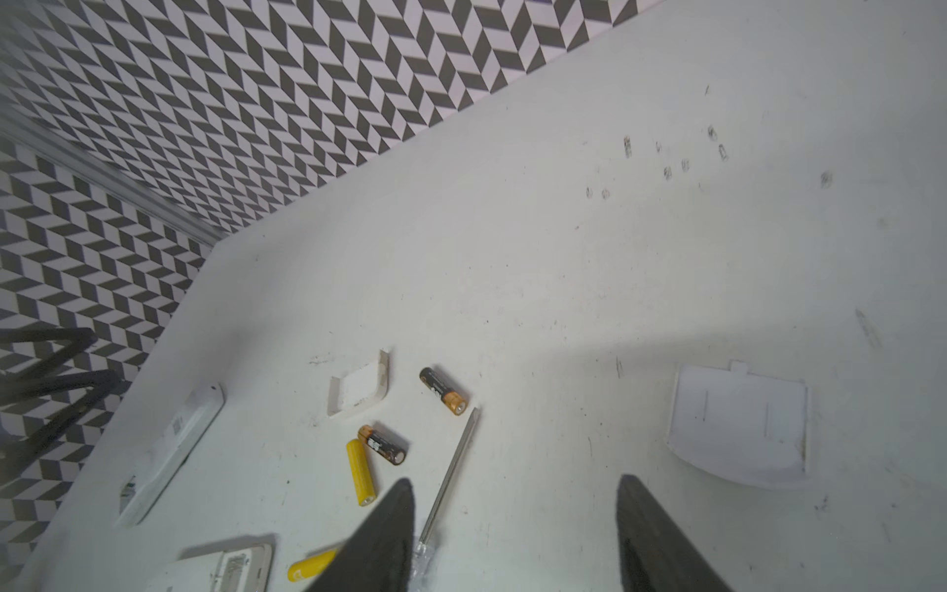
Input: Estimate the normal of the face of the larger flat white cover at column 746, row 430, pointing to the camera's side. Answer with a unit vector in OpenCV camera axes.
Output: [-0.55, -0.53, -0.64]
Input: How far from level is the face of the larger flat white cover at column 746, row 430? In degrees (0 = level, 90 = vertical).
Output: 2 degrees.
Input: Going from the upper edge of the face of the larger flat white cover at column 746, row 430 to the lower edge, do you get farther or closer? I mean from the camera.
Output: Closer.
